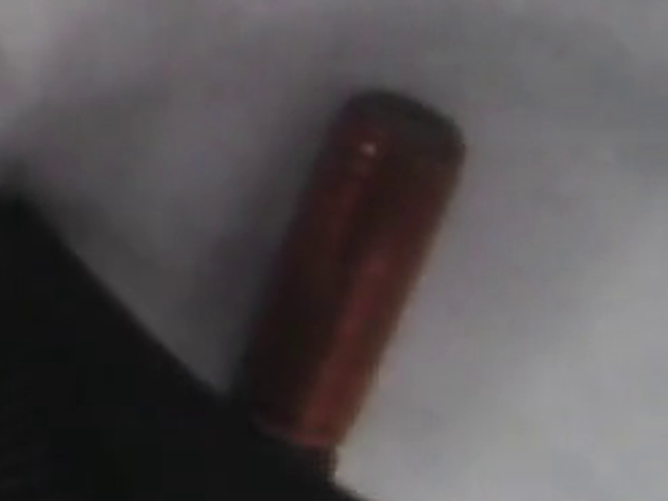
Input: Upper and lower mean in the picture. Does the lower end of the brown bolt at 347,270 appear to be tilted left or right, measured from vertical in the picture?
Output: Left
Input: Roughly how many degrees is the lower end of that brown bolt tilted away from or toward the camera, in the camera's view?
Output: 29 deg away
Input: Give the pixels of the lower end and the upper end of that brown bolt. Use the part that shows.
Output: 281,445 and 412,99
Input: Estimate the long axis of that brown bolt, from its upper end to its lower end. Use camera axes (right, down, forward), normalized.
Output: x=-0.33, y=0.82, z=0.47
